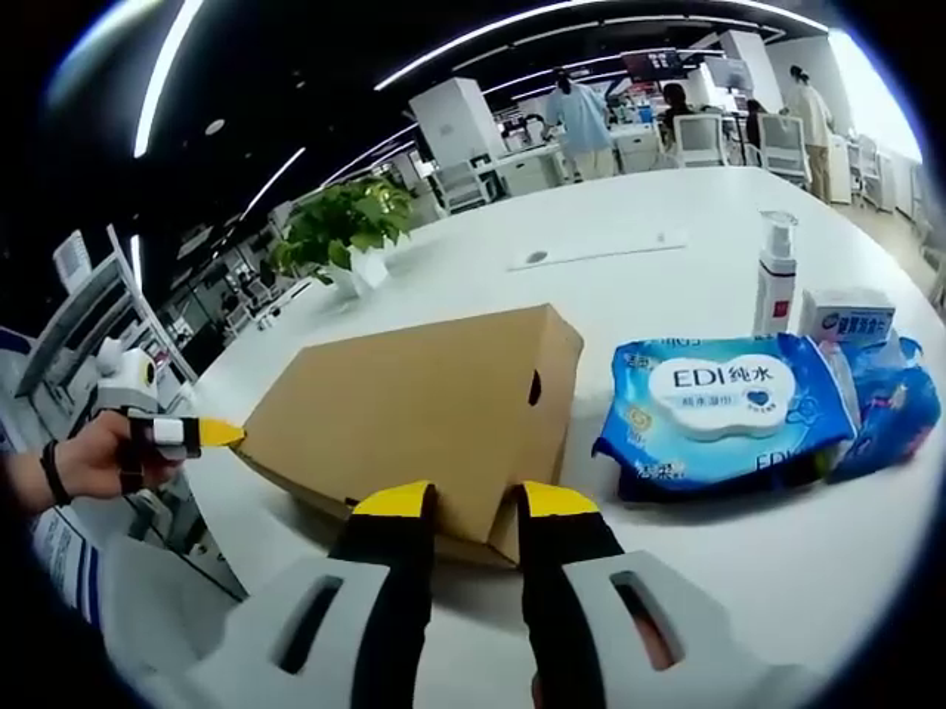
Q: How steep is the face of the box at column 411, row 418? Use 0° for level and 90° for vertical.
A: 5°
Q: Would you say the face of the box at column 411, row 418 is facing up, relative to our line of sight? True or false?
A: True
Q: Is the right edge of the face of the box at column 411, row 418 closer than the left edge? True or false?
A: True
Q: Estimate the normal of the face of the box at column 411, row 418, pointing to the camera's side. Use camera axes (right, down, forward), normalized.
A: [-0.40, -0.67, -0.62]
